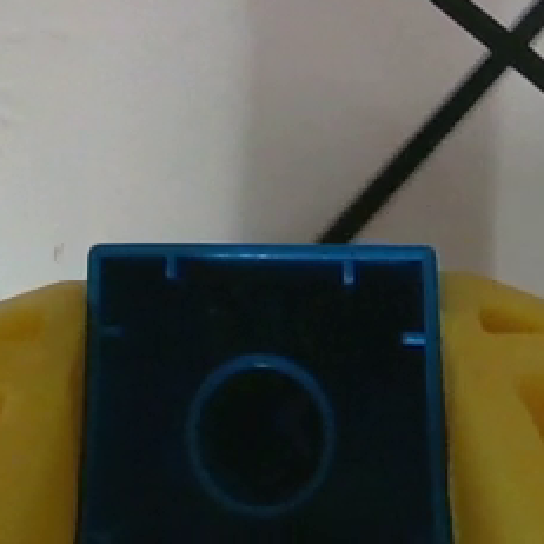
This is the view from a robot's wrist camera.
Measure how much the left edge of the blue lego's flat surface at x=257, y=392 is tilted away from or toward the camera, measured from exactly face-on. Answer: 4° away
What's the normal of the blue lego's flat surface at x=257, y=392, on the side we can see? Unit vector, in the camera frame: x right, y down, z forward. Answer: x=-0.06, y=0.03, z=-1.00
